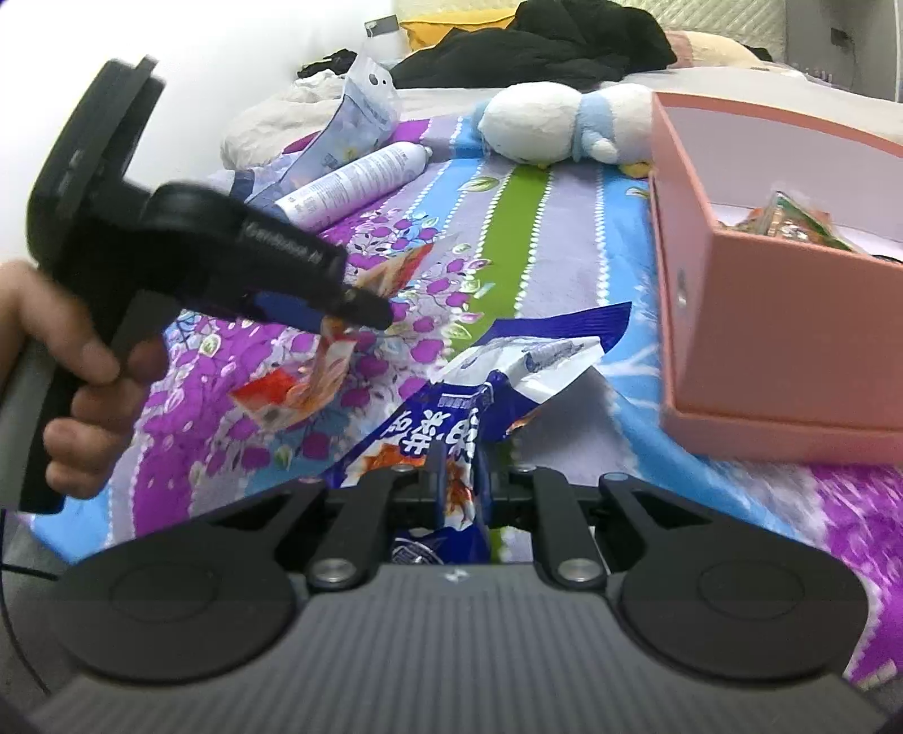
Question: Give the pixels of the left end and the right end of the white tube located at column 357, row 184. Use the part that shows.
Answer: column 286, row 224 and column 430, row 148

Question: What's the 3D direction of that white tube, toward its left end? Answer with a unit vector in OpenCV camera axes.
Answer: (-0.68, 0.61, -0.40)

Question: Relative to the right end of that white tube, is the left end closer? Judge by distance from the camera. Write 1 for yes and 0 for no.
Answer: 1

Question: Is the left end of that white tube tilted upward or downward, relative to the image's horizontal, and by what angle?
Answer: 28 degrees downward

